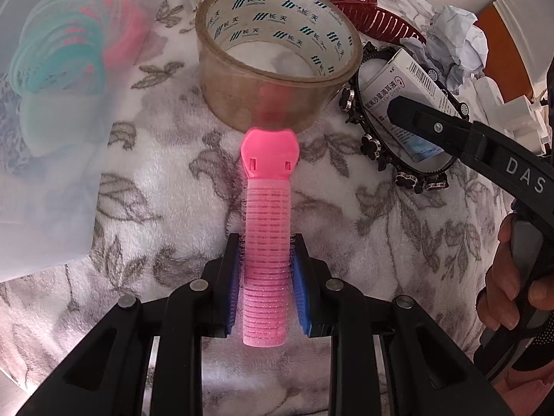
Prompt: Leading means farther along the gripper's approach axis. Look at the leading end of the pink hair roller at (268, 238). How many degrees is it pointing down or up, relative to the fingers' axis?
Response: Up by 64°

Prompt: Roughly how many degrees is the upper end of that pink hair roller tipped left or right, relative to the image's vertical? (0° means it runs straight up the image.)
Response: Right by 1°

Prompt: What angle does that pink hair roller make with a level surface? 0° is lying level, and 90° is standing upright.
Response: 2°

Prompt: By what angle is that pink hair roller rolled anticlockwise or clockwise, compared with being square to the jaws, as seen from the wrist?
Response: Clockwise by 1°

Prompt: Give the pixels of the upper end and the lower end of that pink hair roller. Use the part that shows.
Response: (269, 128) and (265, 347)

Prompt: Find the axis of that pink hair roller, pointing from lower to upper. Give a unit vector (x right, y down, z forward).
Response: (0.01, -1.00, 0.06)

